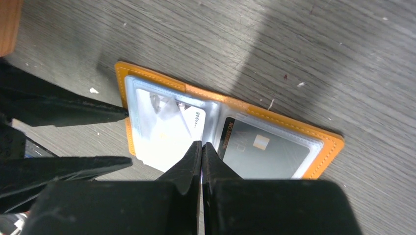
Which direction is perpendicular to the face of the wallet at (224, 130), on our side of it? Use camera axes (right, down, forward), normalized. (-0.37, 0.52, -0.77)
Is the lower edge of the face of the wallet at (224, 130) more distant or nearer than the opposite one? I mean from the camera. more distant
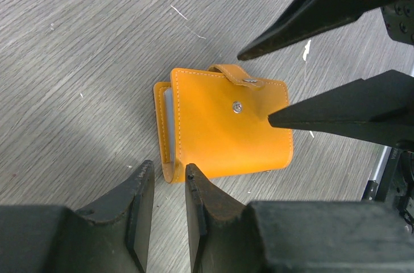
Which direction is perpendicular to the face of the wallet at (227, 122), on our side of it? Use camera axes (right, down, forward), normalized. (0.52, -0.10, -0.85)
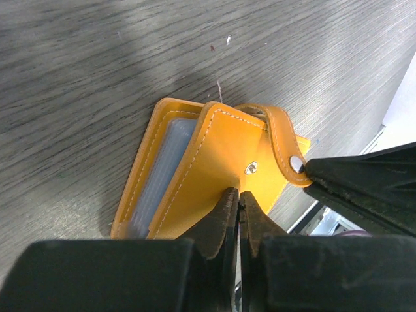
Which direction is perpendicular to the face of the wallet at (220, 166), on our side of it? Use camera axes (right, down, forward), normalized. (0.65, 0.48, -0.59)
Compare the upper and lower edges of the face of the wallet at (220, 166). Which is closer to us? the upper edge
